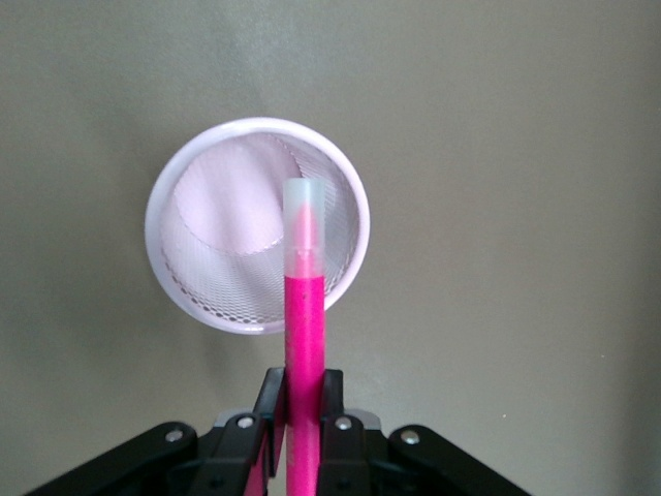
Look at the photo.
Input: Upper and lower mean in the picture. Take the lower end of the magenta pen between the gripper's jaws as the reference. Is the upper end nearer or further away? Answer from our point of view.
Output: Nearer
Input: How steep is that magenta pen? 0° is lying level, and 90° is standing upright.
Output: 13 deg
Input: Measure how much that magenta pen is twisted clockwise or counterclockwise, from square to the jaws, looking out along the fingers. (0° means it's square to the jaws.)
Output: CW by 1 deg
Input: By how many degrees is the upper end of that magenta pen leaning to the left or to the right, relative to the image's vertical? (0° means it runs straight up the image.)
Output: 0 deg
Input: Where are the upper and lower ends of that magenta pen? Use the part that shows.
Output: (303,178) and (305,495)
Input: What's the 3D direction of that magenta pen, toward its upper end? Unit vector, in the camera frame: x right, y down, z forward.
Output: [0.00, -1.00, -0.08]
